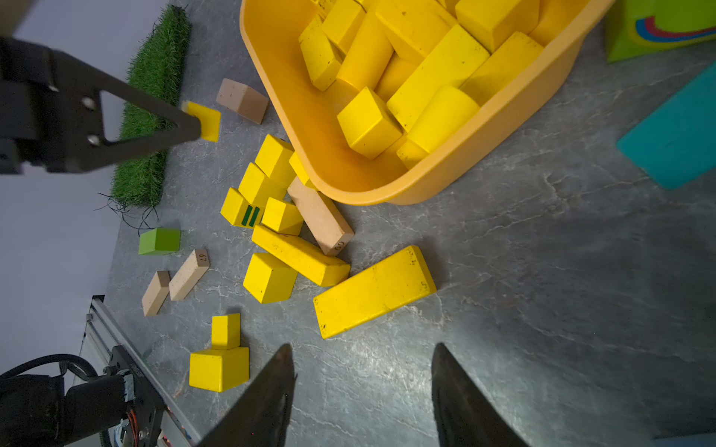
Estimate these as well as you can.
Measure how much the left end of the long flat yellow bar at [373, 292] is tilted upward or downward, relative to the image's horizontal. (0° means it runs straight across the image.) Down by 27°.
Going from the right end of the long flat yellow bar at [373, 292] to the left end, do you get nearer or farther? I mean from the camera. Farther.
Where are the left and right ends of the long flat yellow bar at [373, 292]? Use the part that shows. [316, 321] and [427, 265]
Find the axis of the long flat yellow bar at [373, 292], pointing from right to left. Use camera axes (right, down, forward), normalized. (-0.77, 0.48, 0.43)
